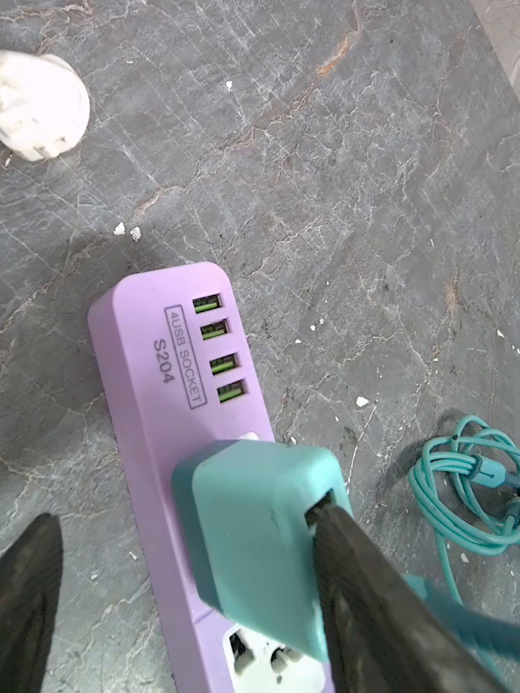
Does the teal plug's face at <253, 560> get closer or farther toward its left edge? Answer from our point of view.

farther

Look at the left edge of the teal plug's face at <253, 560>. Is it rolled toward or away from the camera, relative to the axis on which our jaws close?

away from the camera

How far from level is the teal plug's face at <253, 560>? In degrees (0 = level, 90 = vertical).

81 degrees

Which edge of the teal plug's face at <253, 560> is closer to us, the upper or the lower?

the upper edge

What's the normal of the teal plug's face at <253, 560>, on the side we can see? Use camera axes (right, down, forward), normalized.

x=-0.63, y=0.23, z=-0.74

